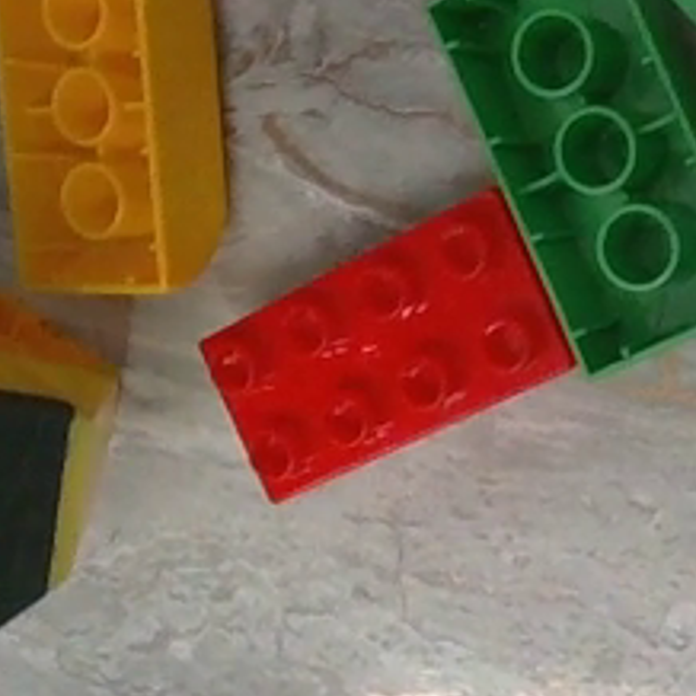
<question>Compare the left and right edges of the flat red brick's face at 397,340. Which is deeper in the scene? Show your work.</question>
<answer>Normal (right, down, forward): [-0.49, 0.15, -0.86]
Result: the left edge</answer>
